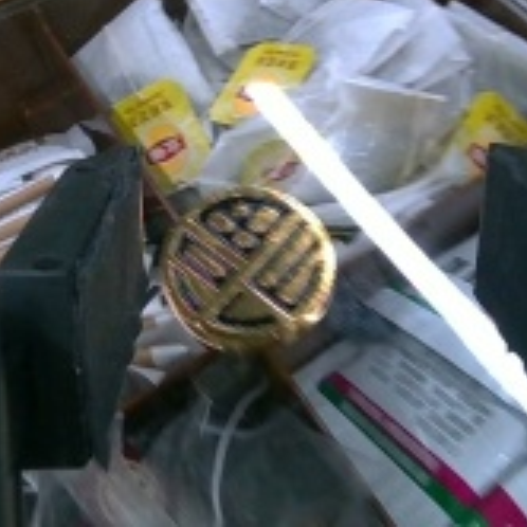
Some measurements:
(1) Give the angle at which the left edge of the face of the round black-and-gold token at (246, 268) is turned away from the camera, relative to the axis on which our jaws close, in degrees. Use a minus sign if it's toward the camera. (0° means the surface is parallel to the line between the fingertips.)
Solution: 5
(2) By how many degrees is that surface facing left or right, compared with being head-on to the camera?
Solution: left by 5 degrees
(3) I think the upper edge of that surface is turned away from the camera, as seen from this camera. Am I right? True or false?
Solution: true
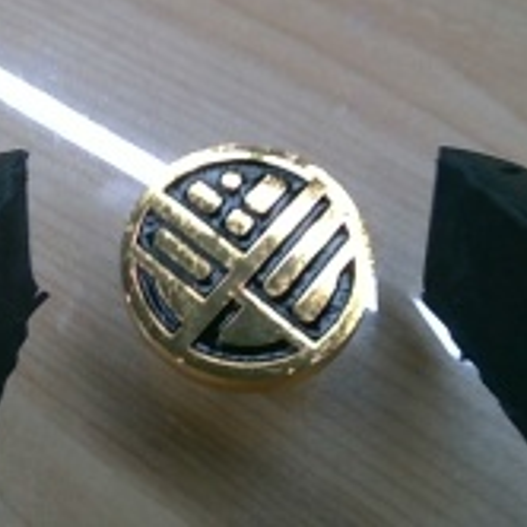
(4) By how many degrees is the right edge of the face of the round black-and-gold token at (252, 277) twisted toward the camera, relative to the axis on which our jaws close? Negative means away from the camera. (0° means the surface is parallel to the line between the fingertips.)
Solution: 3
